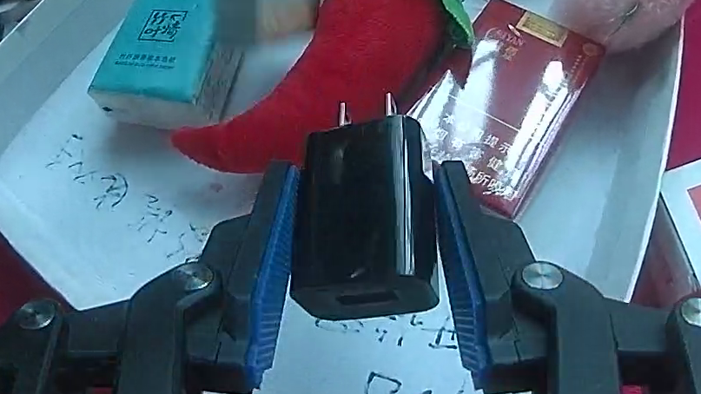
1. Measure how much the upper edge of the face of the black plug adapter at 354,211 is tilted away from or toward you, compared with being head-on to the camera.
20° away.
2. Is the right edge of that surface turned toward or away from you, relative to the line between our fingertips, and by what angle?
16° toward.
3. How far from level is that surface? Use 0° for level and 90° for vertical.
13°.
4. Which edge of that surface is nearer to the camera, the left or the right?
Right.
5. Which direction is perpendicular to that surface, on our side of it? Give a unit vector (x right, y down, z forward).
x=-0.29, y=-0.36, z=-0.89
